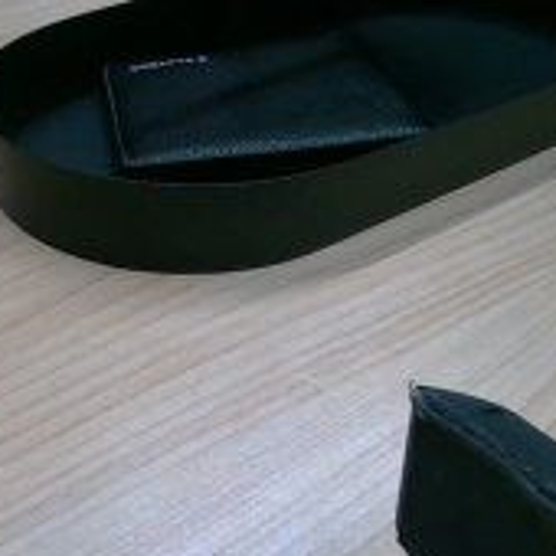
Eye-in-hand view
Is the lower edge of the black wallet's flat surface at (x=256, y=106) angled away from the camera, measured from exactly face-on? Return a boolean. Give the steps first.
Normal (right, down, forward): (0.05, -0.79, -0.61)
Result: false
